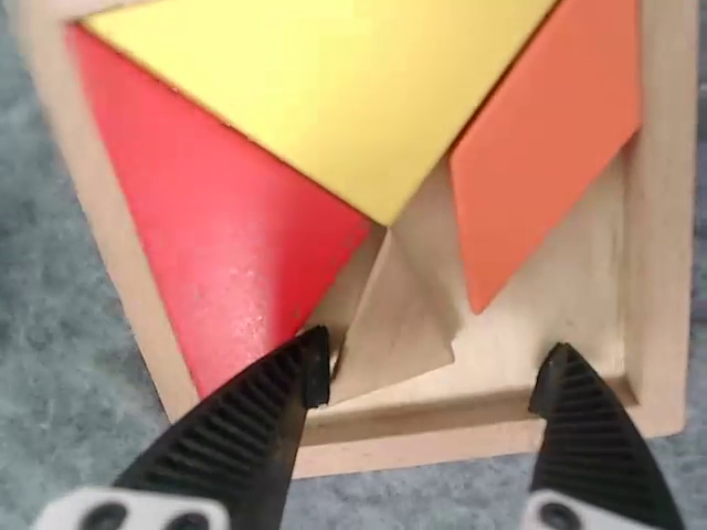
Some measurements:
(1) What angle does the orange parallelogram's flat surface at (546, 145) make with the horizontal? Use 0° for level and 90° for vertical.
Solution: 2 deg
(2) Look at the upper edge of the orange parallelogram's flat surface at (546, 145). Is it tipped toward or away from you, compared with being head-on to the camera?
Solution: Toward
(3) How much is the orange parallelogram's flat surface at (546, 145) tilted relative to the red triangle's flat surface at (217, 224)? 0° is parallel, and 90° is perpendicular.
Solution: 4 deg
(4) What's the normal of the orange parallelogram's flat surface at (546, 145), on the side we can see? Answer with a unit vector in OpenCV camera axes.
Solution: [-0.06, 0.36, -0.93]
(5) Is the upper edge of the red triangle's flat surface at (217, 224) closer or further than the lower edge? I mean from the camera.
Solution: Closer
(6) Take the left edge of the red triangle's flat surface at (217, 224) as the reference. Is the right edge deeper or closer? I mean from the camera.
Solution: Closer
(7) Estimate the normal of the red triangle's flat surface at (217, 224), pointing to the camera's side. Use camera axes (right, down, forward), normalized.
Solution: [-0.12, 0.33, -0.94]
